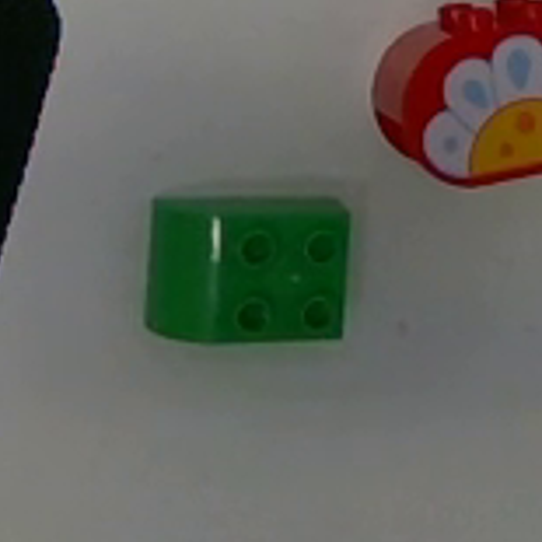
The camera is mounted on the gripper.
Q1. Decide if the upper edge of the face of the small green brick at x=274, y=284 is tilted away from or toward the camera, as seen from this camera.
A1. toward the camera

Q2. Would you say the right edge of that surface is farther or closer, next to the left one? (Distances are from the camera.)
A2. farther

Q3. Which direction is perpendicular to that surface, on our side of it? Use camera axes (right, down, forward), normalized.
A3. (0.21, 0.22, -0.95)

